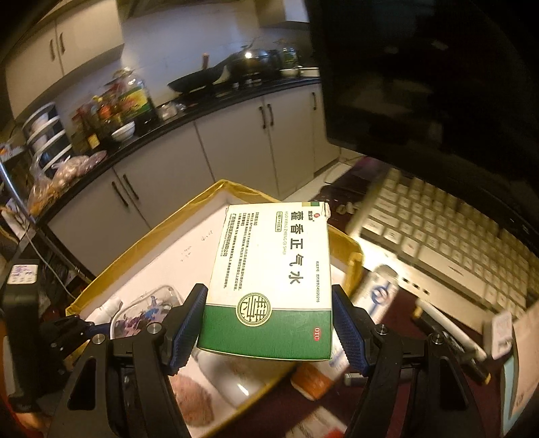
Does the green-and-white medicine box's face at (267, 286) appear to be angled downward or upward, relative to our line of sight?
up
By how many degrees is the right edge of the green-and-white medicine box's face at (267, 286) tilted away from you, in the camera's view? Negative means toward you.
-10
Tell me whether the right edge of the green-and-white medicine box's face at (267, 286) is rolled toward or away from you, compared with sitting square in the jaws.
toward
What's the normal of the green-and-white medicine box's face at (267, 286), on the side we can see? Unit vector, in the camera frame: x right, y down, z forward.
x=-0.15, y=-0.62, z=-0.77
